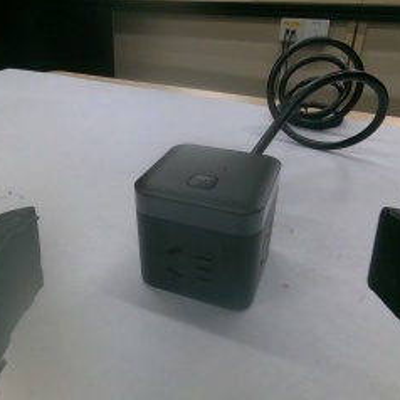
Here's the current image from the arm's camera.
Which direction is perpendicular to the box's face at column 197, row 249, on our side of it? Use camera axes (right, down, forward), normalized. [-0.32, 0.48, -0.81]
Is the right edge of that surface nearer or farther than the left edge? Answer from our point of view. nearer
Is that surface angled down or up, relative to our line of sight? down
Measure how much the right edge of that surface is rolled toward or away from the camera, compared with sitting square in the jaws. toward by 23°
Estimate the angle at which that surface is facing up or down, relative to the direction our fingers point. down by 14°
